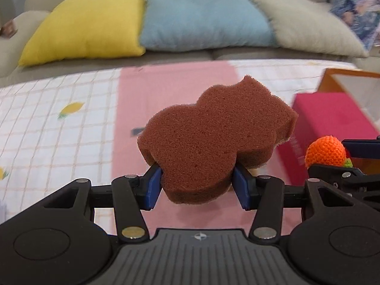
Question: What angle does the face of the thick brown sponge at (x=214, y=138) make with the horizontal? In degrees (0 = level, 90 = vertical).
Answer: 10°

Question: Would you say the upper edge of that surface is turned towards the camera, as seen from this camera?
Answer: No

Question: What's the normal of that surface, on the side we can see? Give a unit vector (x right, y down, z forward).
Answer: (-0.07, -0.52, -0.85)

